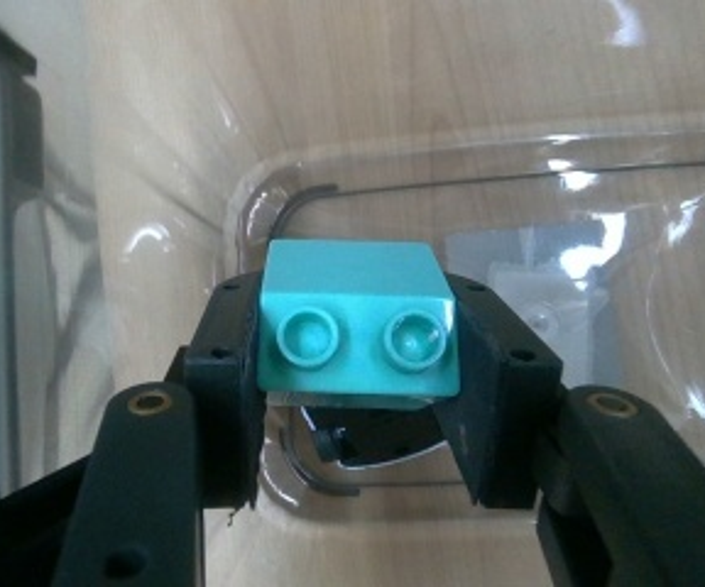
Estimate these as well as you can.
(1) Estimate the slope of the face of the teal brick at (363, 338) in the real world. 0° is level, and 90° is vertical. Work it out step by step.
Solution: Normal (right, down, forward): (0.08, -0.04, -1.00)
Up: (0.02, -0.06, -1.00)
Result: 4°.
